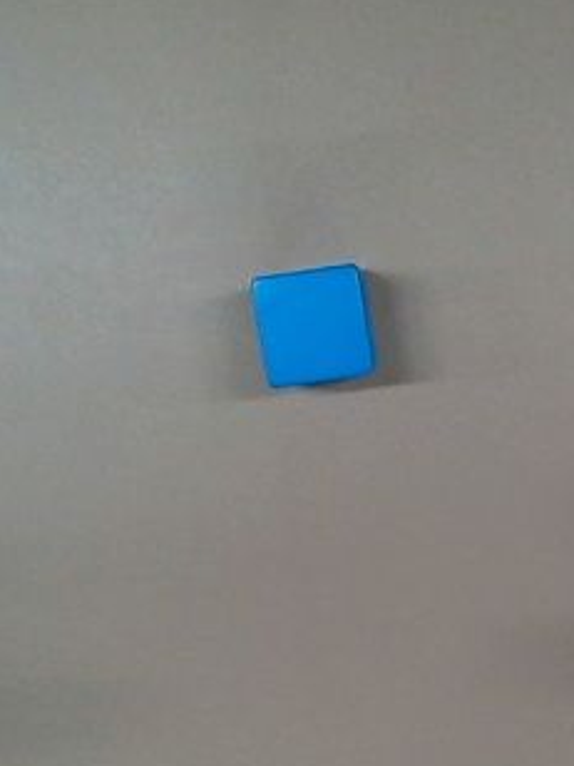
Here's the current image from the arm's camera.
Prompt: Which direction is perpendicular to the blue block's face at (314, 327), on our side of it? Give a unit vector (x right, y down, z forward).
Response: x=-0.13, y=0.08, z=-0.99

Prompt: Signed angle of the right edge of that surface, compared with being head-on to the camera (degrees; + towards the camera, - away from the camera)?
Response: 6

